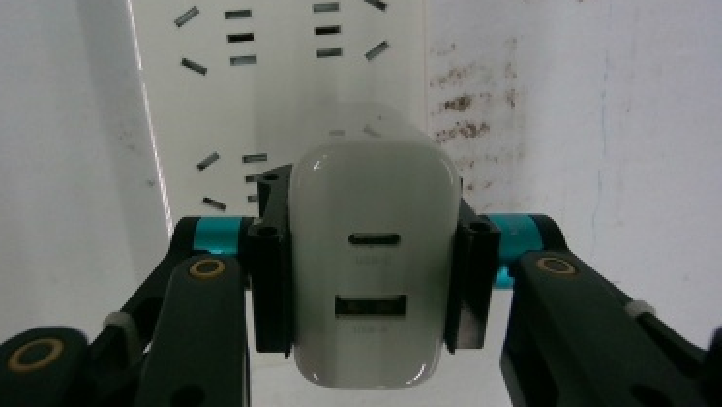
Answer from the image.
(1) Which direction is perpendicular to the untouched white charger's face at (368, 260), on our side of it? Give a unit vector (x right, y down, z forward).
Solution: x=0.14, y=0.33, z=-0.93
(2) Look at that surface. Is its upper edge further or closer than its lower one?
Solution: closer
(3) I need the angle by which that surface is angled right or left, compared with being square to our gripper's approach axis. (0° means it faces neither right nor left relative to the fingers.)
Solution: 1 degree right
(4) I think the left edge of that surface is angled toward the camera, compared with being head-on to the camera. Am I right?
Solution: yes
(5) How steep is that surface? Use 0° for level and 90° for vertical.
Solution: 4 degrees
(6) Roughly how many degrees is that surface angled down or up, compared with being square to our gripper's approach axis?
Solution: 2 degrees up
